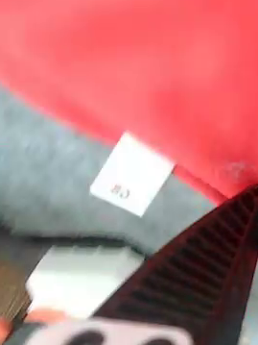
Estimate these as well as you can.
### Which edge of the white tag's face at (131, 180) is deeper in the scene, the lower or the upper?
lower

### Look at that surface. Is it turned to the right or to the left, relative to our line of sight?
left

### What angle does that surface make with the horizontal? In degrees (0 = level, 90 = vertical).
14 degrees

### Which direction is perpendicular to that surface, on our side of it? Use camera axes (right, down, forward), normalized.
(-0.34, 0.58, -0.74)

